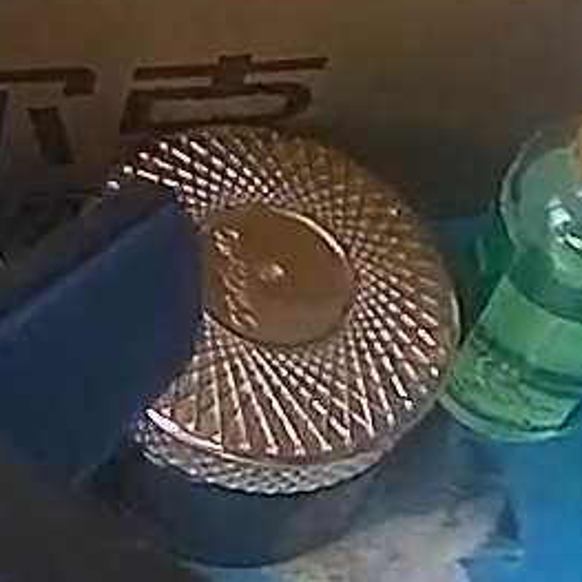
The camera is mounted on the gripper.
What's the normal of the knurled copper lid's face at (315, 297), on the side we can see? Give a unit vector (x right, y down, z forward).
x=0.25, y=-0.54, z=-0.80
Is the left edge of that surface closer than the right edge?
Yes
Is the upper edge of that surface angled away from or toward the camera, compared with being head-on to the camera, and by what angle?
Away from the camera by 34 deg
